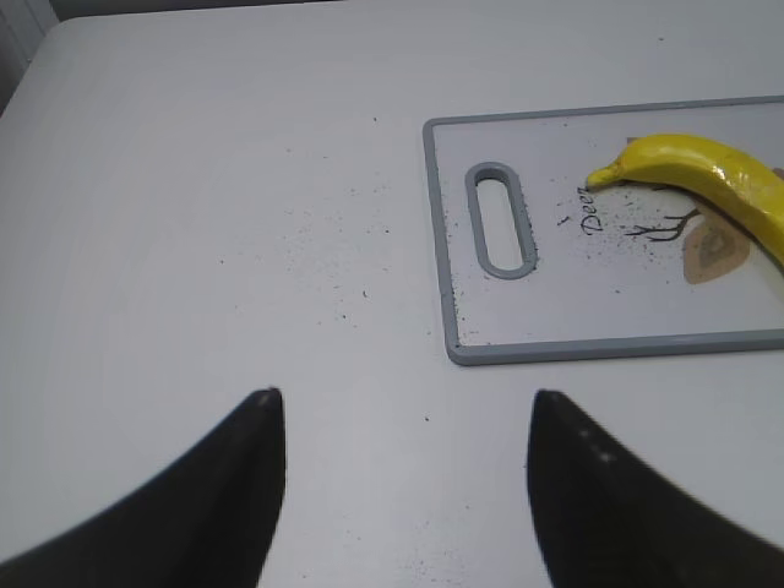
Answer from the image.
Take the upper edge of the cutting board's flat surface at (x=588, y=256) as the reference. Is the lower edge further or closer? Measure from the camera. closer
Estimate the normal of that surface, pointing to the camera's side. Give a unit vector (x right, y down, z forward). [-0.05, -0.57, -0.82]
